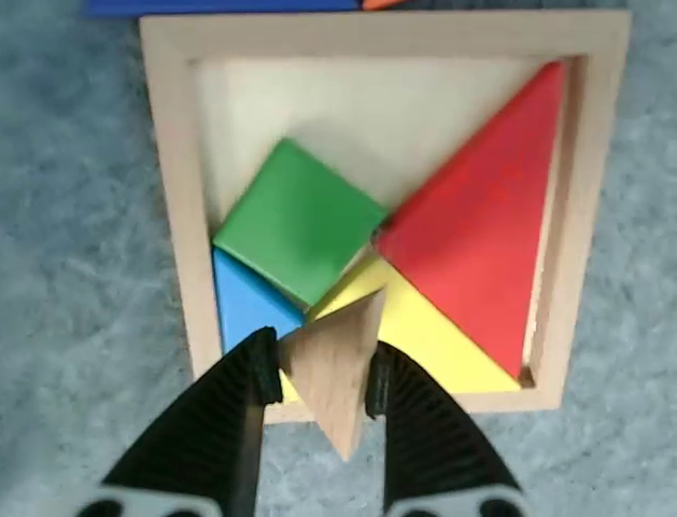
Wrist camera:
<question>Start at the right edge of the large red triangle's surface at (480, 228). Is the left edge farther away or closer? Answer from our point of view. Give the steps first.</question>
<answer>Normal (right, down, forward): [0.08, 0.36, -0.93]
Result: closer</answer>
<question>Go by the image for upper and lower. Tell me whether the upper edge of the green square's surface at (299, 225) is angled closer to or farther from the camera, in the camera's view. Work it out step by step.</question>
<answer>Normal (right, down, forward): [0.08, 0.36, -0.93]
Result: closer to the camera</answer>
